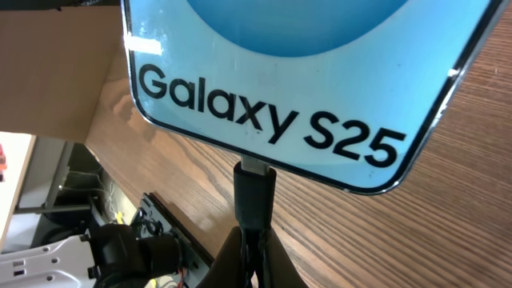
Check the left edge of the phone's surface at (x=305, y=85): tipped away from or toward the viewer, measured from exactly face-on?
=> away from the viewer
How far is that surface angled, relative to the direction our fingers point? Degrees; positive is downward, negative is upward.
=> 0
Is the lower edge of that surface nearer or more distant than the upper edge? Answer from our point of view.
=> more distant
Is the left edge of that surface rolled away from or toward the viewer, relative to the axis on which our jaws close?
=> away from the viewer
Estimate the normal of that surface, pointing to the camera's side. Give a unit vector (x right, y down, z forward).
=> [-0.33, 0.40, -0.86]
